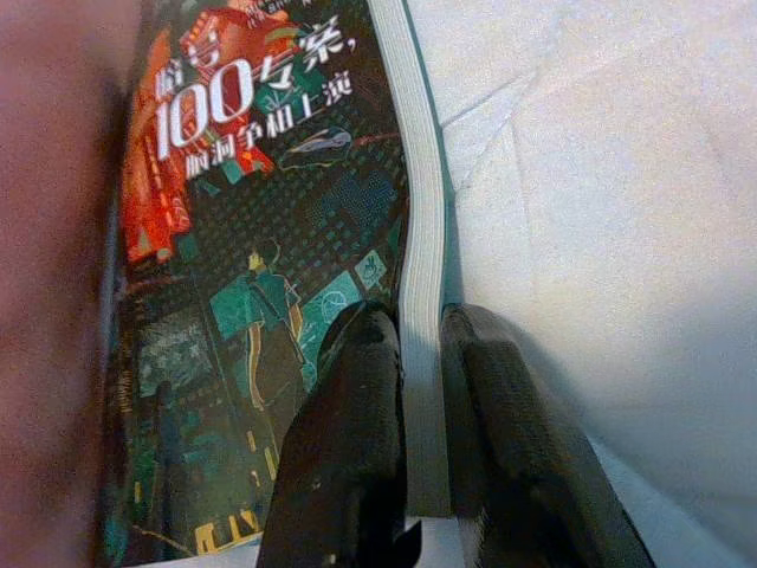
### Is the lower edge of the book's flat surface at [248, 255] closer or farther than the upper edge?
closer

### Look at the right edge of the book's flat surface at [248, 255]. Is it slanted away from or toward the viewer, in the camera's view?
toward the viewer

